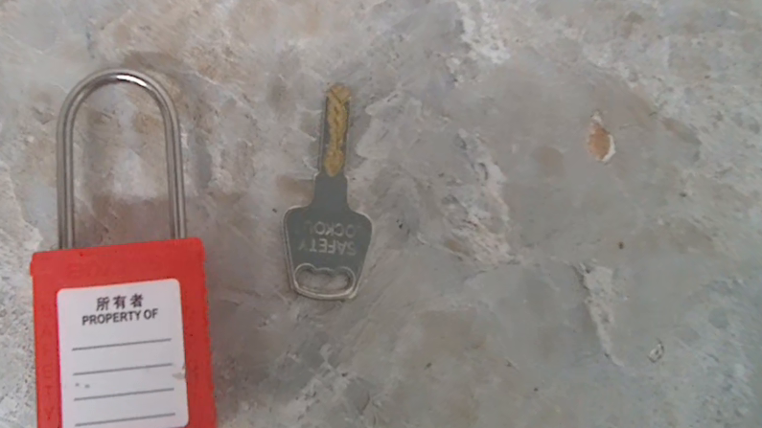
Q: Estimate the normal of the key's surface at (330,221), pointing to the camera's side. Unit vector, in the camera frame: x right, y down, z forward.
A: x=0.21, y=-0.08, z=-0.97
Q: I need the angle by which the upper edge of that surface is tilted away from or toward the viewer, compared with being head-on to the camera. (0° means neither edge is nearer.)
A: away by 4 deg
